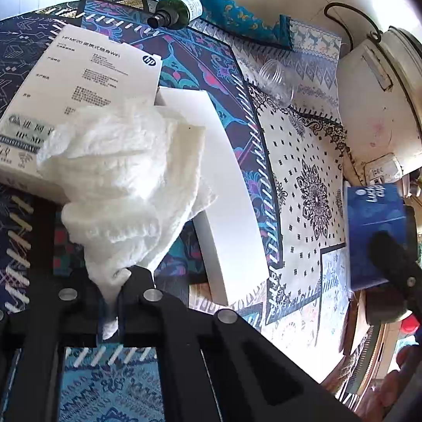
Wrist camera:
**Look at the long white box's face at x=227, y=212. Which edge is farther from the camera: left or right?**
right

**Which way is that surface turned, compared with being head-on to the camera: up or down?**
up

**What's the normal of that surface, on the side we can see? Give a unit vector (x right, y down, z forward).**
[0.64, -0.20, -0.74]

